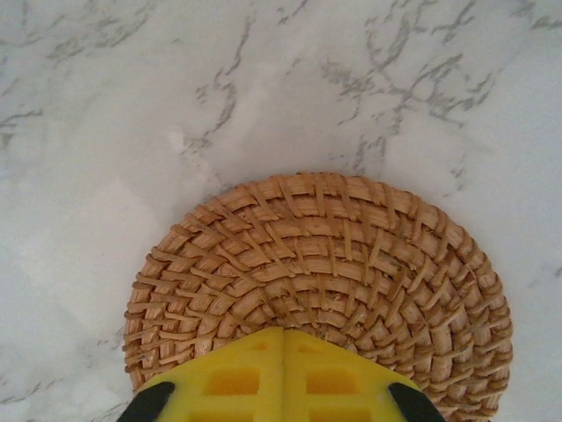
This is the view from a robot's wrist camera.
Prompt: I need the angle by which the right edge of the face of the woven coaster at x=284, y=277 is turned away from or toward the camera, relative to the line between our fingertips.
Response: toward the camera by 6 degrees

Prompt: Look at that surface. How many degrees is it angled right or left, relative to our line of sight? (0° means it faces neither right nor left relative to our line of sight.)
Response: left by 7 degrees

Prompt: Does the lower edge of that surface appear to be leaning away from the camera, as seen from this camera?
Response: yes

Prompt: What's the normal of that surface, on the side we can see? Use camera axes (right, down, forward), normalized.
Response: (-0.12, 0.28, -0.95)

